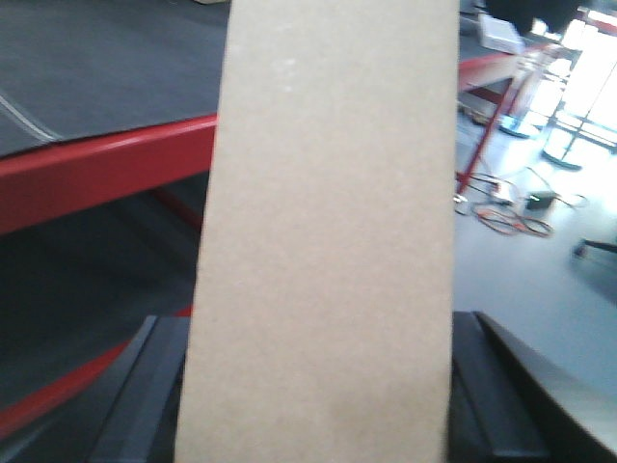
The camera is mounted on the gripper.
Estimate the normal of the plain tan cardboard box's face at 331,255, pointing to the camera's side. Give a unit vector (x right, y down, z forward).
(0.03, -0.13, -0.99)
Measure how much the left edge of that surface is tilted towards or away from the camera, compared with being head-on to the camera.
Towards by 4 deg.
